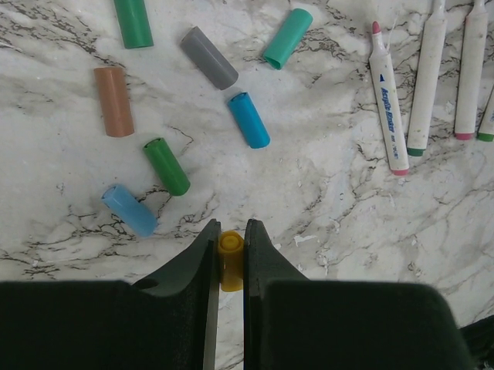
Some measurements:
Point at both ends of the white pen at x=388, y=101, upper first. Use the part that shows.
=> x=374, y=22 and x=401, y=175
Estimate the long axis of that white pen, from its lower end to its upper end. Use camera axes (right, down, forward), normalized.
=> [-0.38, -0.81, -0.45]
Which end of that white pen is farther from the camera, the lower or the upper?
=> Lower
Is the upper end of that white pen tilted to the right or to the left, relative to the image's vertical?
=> Left
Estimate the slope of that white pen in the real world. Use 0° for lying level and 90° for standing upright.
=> 2°
